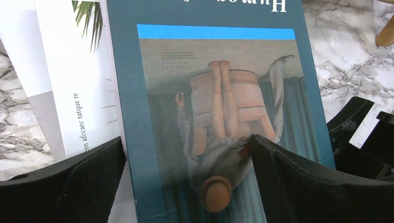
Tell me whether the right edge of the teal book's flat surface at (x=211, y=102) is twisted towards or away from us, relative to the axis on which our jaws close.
away
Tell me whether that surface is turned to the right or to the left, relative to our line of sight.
right
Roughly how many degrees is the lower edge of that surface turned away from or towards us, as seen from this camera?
towards by 10°
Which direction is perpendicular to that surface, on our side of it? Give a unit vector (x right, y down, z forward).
x=0.32, y=-0.11, z=-0.94
